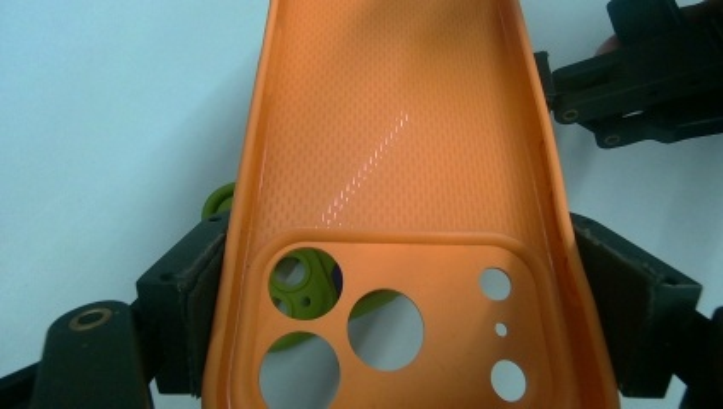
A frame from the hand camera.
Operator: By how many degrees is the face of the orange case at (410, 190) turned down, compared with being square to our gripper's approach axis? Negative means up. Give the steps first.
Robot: Normal (right, down, forward): x=0.05, y=-0.43, z=-0.90
Fingers: x=0.00, y=-0.30, z=0.95
Result: -43
